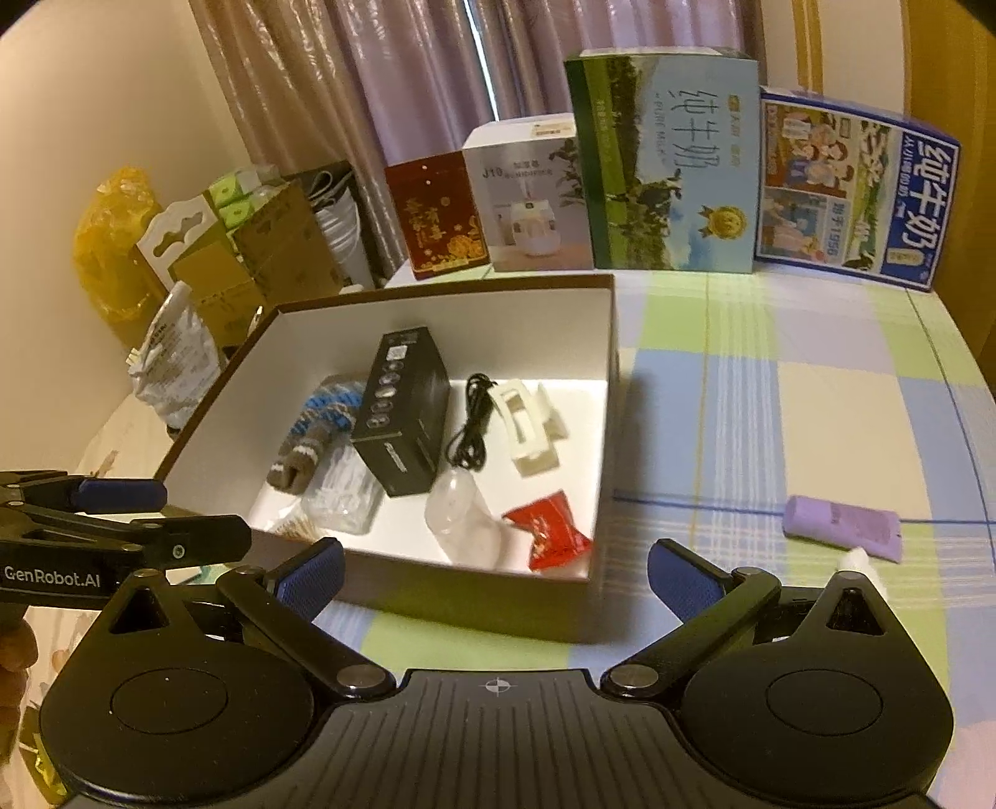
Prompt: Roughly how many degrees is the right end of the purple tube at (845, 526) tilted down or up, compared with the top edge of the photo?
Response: down by 14 deg

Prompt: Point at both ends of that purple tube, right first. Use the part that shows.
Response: (905, 541) and (784, 511)

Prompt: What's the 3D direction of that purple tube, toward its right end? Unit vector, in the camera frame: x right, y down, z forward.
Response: [0.94, 0.23, -0.24]

